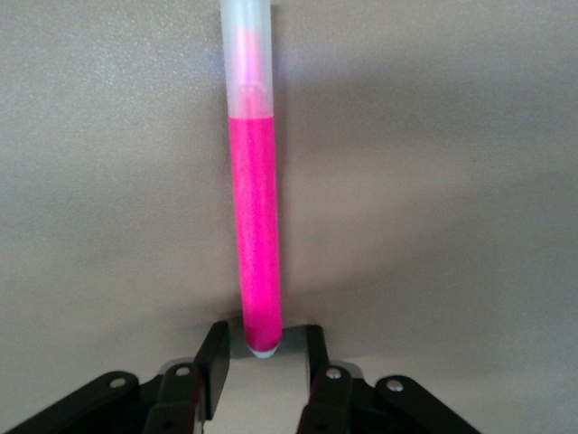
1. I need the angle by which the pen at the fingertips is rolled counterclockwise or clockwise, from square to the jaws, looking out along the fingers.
CCW by 1°
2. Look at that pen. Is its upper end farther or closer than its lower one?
closer
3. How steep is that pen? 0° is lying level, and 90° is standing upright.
0°
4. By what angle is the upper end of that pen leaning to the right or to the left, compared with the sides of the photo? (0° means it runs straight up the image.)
left by 3°
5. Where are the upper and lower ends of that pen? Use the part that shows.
244,0 and 265,357
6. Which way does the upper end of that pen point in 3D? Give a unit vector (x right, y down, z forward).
x=-0.02, y=-0.94, z=-0.33
